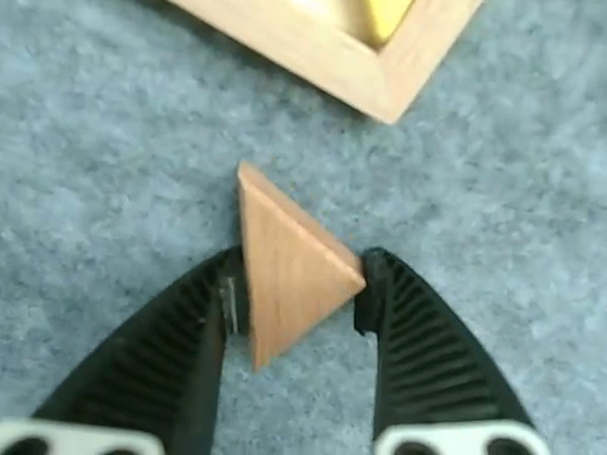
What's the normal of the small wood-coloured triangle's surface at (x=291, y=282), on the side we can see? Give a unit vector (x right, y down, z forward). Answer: x=-0.03, y=0.45, z=-0.89
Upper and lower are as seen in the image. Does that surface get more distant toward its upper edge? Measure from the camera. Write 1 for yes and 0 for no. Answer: 0
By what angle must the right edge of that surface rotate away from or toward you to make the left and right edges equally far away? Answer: Turn it 3 degrees away from me.
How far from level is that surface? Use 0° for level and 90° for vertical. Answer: 3 degrees.
